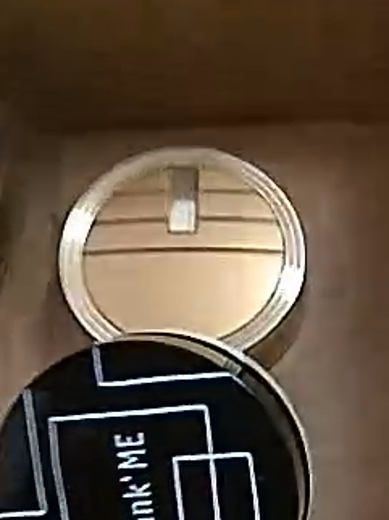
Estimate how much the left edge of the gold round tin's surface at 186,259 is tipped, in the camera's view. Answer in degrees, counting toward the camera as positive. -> -6
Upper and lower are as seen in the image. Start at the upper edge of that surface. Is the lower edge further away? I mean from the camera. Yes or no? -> No
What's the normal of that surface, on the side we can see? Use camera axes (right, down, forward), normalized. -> [-0.08, -0.41, -0.91]
